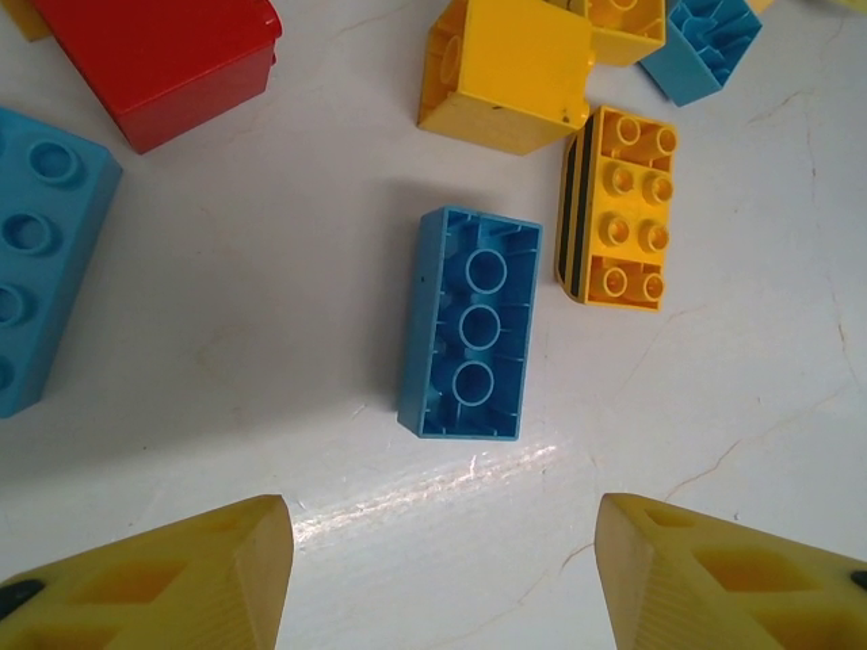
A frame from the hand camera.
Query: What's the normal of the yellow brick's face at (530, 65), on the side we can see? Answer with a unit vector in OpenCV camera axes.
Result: x=0.37, y=0.05, z=-0.93
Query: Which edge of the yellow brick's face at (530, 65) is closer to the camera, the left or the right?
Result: left
